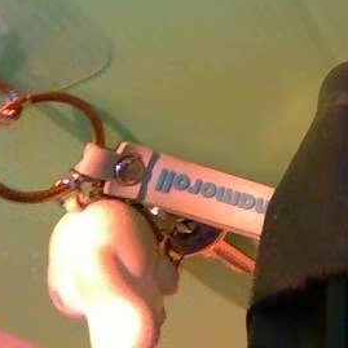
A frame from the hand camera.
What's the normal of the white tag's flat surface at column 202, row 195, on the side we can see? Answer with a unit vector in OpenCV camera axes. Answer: [0.30, 0.13, -0.95]
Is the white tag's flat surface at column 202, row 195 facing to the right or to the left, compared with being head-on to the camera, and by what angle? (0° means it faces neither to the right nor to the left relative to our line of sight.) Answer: right by 20°
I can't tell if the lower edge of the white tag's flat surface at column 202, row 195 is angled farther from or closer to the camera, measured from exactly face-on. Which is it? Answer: farther
